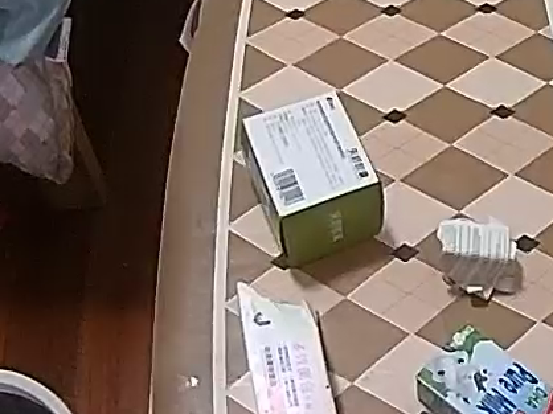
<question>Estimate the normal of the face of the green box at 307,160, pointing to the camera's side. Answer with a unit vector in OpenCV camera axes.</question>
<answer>x=-0.13, y=-0.57, z=-0.81</answer>
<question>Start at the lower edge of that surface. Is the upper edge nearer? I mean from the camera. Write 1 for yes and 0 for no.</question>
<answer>0</answer>
